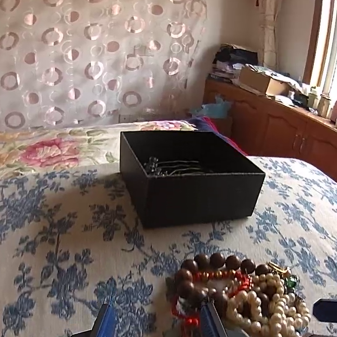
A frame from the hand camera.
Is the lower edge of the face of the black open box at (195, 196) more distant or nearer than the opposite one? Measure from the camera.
more distant
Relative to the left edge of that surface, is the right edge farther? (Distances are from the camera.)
yes
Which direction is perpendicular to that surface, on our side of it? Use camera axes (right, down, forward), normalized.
x=0.32, y=0.45, z=-0.83
